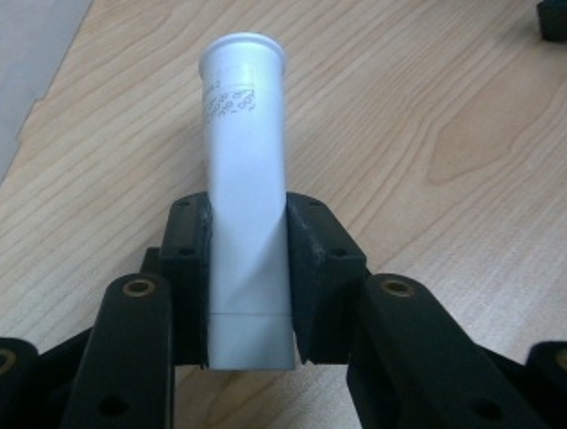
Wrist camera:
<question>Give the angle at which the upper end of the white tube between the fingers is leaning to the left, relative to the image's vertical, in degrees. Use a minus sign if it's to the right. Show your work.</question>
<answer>Ends: upper (243,33); lower (252,370)
Result: 1</answer>
